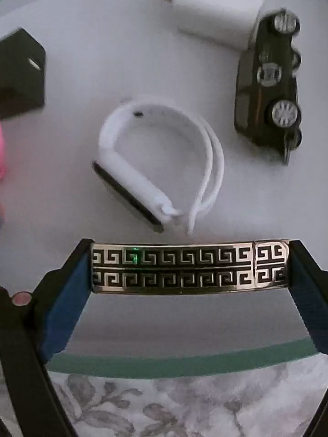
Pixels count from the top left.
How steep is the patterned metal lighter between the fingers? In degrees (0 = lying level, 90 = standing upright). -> 6°
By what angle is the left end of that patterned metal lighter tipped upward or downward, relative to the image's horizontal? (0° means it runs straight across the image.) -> 2° down
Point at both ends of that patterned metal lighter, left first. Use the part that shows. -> 90,269 and 290,263
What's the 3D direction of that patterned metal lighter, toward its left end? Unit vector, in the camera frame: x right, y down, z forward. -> x=-1.00, y=0.01, z=0.05
